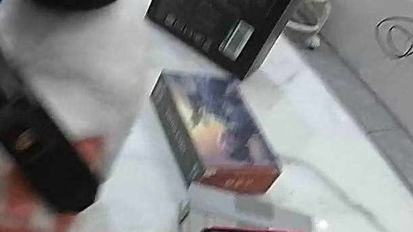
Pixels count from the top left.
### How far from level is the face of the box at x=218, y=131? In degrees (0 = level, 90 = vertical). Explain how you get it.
Normal (right, down, forward): (0.38, -0.72, -0.58)
Up: (0.40, -0.71, -0.58)
Result: 1°

